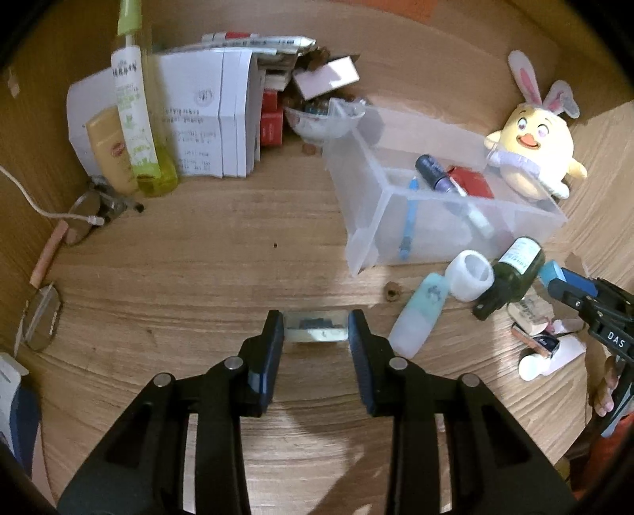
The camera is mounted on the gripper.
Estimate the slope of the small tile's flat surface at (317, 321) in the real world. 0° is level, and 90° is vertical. 14 degrees
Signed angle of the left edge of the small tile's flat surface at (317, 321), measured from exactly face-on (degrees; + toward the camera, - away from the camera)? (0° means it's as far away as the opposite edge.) 5
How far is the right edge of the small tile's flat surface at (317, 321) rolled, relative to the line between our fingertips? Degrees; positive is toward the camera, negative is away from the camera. -3
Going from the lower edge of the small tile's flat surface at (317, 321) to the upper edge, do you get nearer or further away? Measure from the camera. Further away
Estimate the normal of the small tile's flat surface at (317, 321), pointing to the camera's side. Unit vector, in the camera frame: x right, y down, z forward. x=0.07, y=-0.79, z=-0.61
